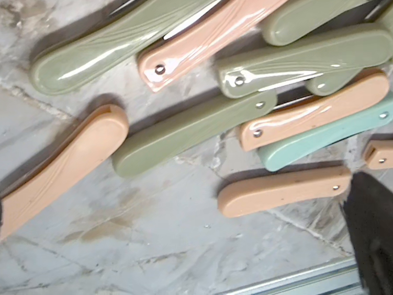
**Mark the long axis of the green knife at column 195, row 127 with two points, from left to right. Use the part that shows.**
column 112, row 163 and column 276, row 93

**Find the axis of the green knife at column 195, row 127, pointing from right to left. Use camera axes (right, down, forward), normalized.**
[-0.93, 0.36, -0.03]

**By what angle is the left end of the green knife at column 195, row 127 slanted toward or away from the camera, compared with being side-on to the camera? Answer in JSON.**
{"direction": "toward", "degrees": 3}

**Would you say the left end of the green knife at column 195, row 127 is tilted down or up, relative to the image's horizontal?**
Down.

